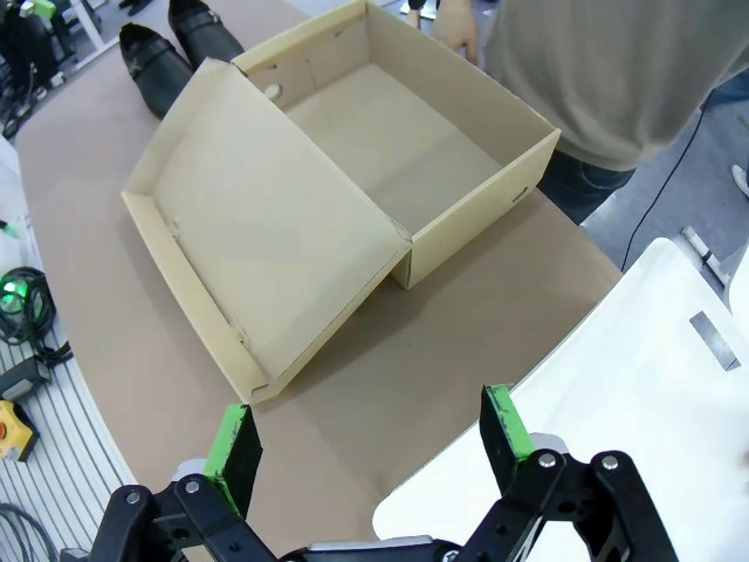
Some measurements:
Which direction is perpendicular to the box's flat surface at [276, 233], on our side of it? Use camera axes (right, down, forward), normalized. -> (-0.48, 0.04, -0.88)
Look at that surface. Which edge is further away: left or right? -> the left edge
